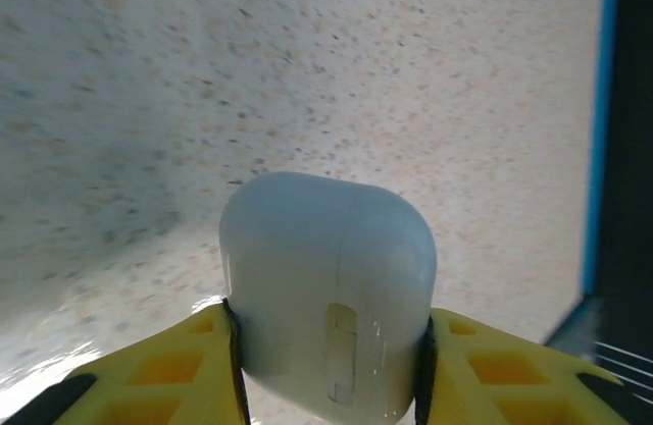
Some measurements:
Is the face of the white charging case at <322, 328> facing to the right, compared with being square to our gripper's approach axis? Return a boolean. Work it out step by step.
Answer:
Normal (right, down, forward): [-0.30, 0.40, -0.87]
Fingers: [0.01, -0.50, 0.86]
Result: false
